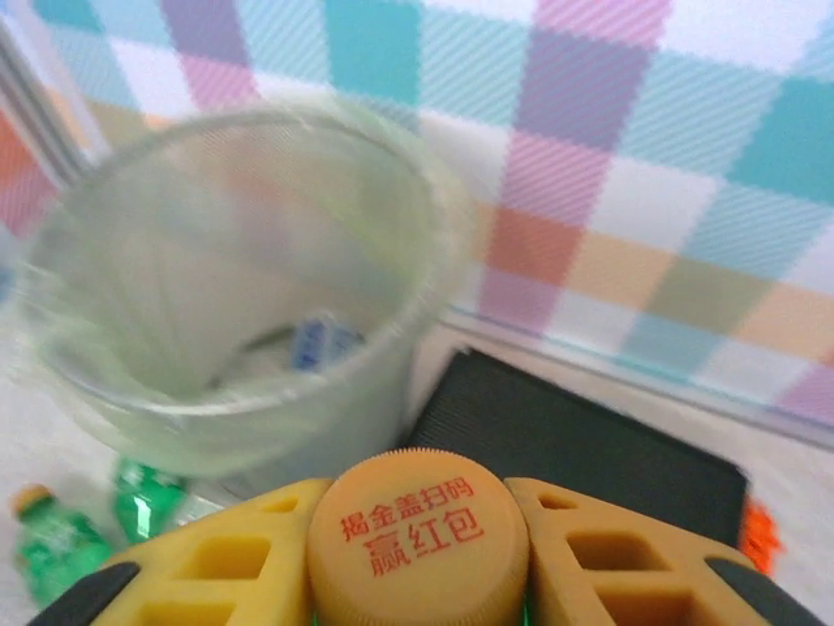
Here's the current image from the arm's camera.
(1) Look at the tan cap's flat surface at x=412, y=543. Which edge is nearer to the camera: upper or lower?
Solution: The lower edge
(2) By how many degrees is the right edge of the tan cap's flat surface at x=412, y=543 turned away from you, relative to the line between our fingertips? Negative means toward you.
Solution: -2
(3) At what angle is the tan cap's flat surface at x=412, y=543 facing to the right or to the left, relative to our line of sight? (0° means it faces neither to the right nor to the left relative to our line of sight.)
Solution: 3° to the left
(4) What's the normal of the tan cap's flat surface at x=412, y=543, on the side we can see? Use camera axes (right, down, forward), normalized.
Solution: x=-0.04, y=-0.83, z=-0.56
